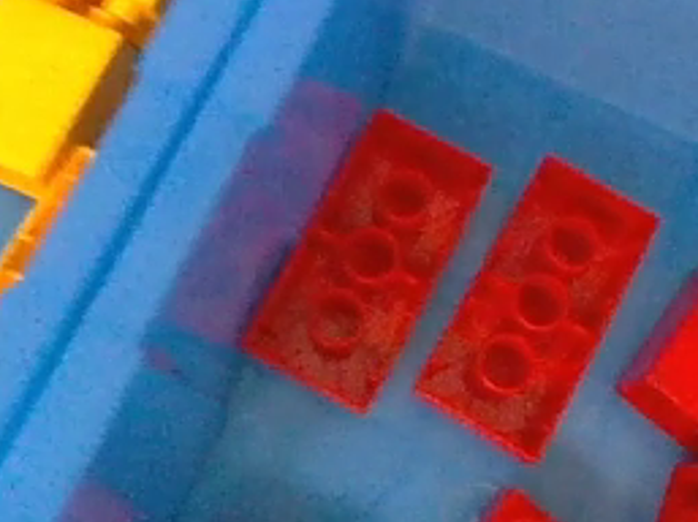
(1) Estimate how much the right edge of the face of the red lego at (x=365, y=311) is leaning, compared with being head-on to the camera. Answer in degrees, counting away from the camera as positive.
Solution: 5
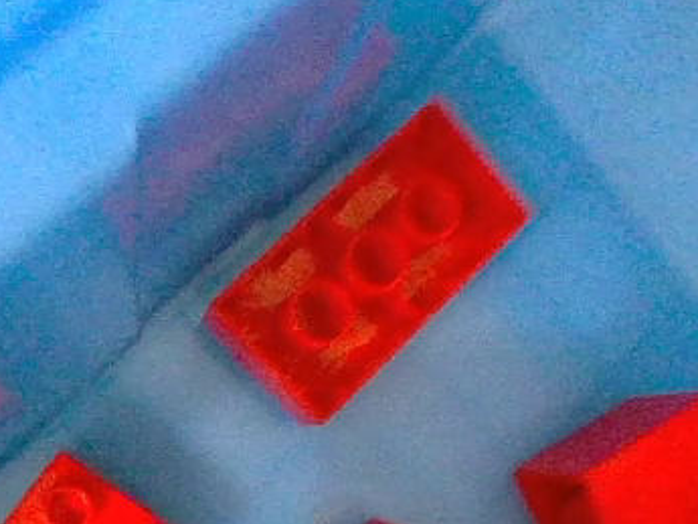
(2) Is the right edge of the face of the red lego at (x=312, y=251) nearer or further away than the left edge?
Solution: Further away.
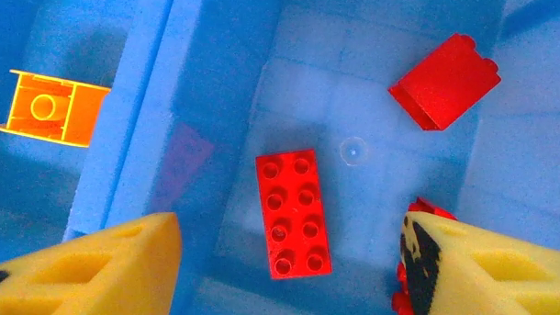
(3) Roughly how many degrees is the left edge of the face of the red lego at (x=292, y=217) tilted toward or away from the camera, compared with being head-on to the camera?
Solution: Away by 3 degrees.
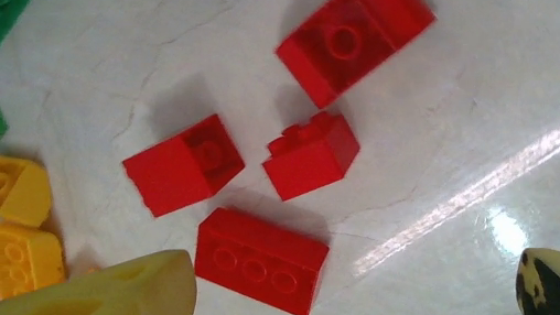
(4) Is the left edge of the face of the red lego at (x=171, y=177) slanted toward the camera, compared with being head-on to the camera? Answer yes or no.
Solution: No.
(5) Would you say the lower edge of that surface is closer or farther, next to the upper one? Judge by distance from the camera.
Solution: Farther.
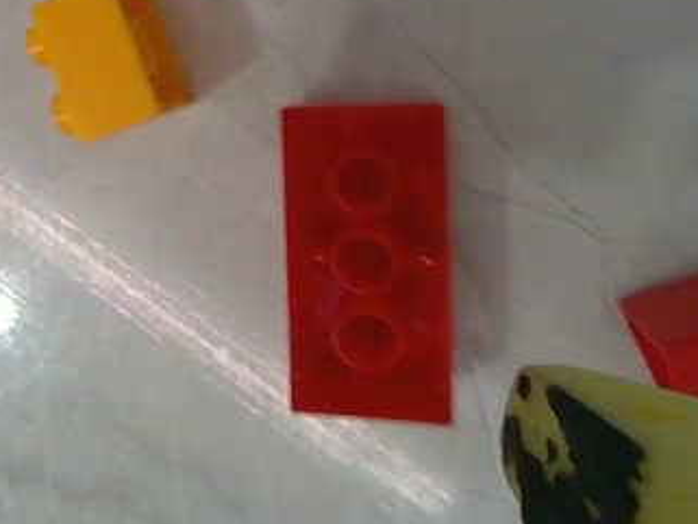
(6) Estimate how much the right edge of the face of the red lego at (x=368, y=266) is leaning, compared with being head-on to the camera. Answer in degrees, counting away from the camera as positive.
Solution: 2
